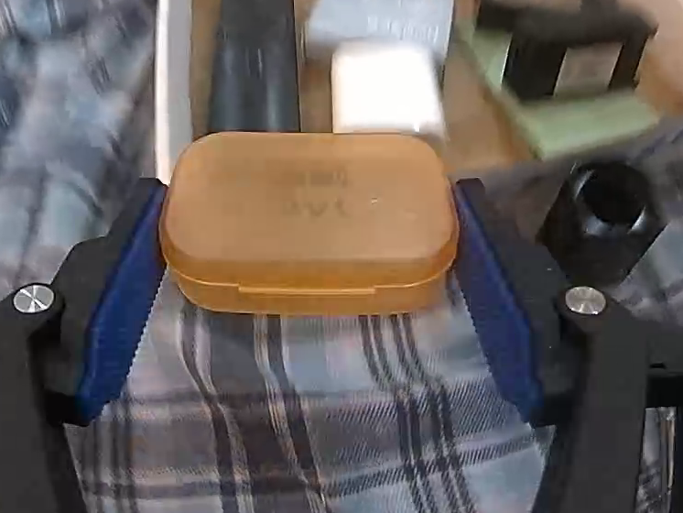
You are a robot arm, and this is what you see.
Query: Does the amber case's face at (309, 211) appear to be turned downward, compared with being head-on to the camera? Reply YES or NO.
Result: NO
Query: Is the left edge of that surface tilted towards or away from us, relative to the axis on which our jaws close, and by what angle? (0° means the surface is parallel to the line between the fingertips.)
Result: Away from us by 2°.
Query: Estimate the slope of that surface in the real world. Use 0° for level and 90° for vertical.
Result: 4°.
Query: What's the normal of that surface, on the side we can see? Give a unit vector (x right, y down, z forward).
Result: x=0.02, y=-0.48, z=-0.87
